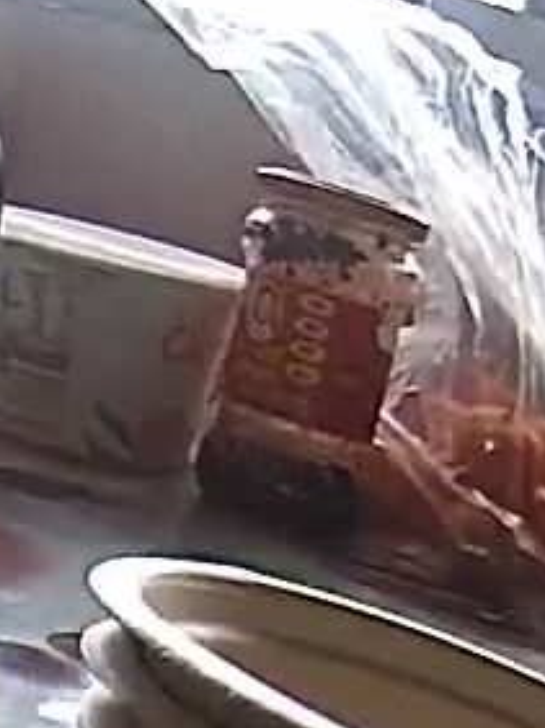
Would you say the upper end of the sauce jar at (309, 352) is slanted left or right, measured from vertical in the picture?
right

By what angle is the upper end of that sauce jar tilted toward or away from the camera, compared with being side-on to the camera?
5 degrees toward the camera

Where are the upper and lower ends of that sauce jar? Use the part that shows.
(346, 187) and (266, 517)

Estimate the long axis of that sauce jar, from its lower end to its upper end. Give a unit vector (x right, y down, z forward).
(0.28, -0.95, -0.11)

